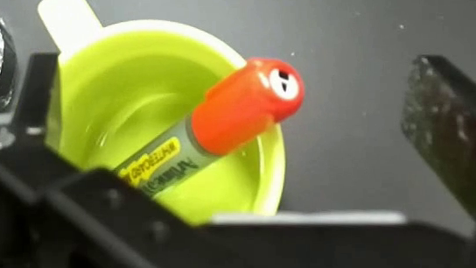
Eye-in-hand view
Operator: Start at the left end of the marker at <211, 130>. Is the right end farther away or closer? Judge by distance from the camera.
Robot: Closer.
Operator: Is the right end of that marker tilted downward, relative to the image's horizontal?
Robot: Nope.
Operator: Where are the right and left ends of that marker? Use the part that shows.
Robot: <294, 68> and <128, 192>
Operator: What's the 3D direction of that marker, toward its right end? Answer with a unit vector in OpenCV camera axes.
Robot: x=0.59, y=-0.42, z=-0.69
